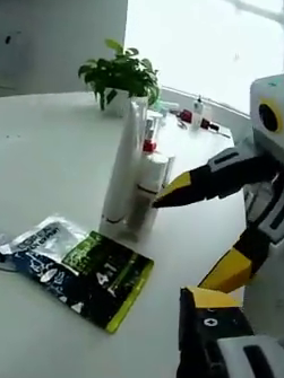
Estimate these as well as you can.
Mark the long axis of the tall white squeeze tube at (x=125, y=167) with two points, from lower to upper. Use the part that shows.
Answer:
(x=108, y=235) and (x=138, y=99)
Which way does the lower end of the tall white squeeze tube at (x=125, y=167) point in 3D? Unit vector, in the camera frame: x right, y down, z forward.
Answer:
(-0.25, 0.84, 0.49)
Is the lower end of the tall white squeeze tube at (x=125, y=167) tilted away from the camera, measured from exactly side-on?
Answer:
Yep
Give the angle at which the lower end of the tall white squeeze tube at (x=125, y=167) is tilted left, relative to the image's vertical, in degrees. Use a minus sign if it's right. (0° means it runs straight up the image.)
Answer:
12
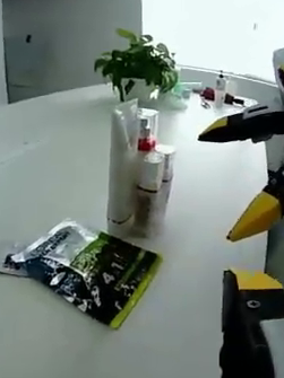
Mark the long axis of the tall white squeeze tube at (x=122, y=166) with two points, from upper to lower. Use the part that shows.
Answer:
(x=124, y=99) and (x=118, y=234)
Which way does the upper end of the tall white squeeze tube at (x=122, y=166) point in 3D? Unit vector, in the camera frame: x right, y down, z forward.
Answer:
(0.09, -0.85, -0.52)
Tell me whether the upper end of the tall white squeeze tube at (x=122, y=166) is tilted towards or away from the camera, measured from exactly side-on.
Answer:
Towards
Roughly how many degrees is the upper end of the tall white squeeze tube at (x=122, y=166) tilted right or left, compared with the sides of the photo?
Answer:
Right by 3 degrees
